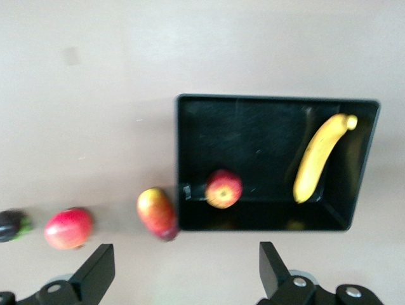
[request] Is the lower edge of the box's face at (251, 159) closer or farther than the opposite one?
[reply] Farther.
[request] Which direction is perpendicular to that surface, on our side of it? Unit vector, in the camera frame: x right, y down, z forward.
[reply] x=0.03, y=0.32, z=-0.95
